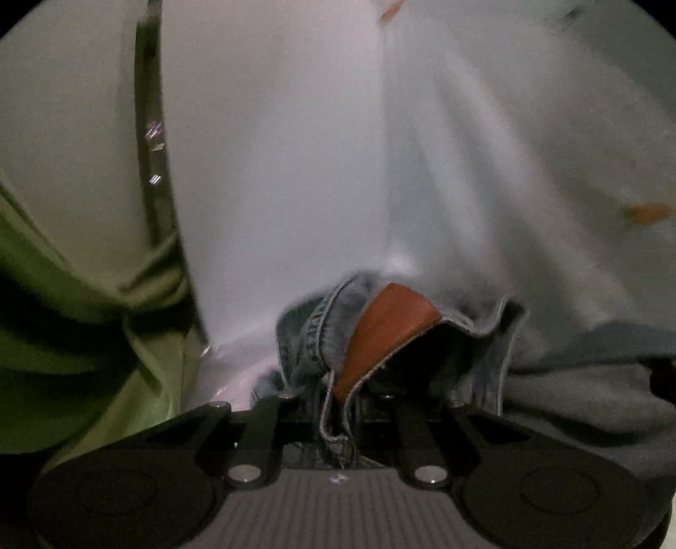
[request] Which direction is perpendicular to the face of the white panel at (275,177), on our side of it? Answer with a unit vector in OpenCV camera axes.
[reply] (0.74, 0.21, -0.64)
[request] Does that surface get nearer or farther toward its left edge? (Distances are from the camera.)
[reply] Nearer
